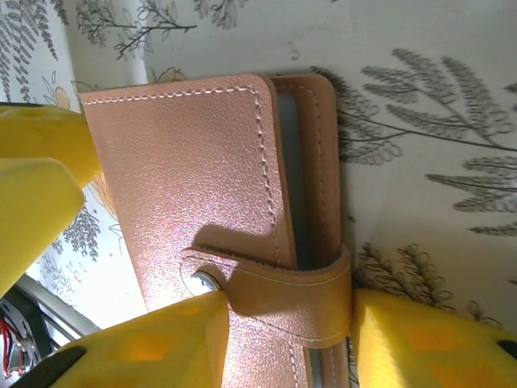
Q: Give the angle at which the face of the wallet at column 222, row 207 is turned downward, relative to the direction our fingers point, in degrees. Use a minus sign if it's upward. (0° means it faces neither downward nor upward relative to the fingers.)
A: -4
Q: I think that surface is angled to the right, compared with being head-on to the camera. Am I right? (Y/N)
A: N
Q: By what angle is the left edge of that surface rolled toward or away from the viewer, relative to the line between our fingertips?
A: 33 degrees away
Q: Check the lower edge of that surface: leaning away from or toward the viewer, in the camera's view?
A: away
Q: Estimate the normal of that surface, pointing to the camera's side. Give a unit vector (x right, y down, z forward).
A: (-0.60, 0.35, -0.72)
